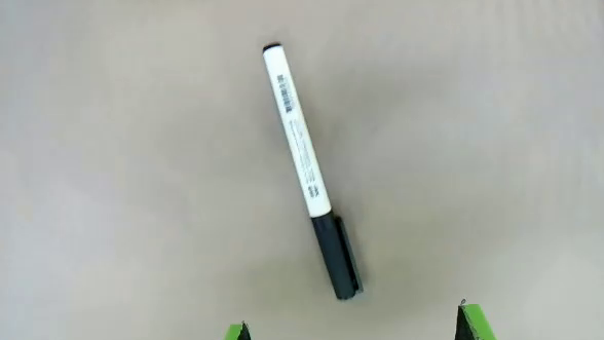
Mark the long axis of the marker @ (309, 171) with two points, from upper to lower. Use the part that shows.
(269, 44) and (349, 298)
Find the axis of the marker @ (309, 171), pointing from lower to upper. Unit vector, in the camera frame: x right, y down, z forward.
x=-0.30, y=-0.95, z=-0.09
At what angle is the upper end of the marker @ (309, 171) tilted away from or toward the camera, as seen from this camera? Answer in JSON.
{"direction": "toward", "degrees": 6}
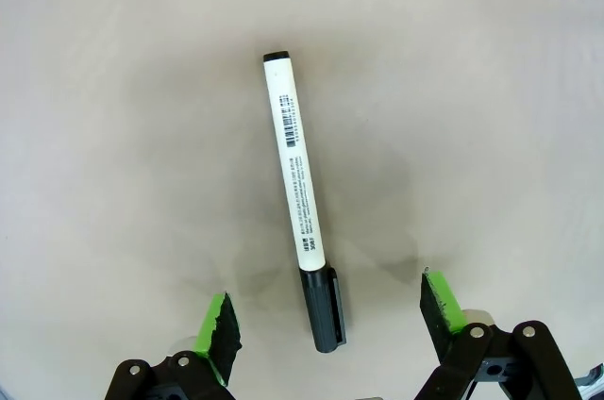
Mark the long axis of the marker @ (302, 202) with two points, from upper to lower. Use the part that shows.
(273, 52) and (331, 351)
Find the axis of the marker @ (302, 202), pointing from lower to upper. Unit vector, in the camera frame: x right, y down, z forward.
x=-0.18, y=-0.93, z=-0.31
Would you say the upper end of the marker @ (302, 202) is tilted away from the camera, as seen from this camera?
No.
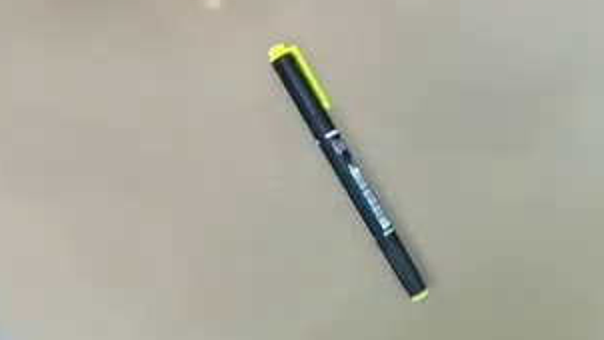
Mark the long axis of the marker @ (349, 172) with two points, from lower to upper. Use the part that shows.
(420, 299) and (277, 45)
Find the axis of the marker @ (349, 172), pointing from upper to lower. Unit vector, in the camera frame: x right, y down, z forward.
x=0.49, y=0.87, z=-0.03
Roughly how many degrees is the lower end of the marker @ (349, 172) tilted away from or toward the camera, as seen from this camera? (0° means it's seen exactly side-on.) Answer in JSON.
{"direction": "none", "degrees": 0}
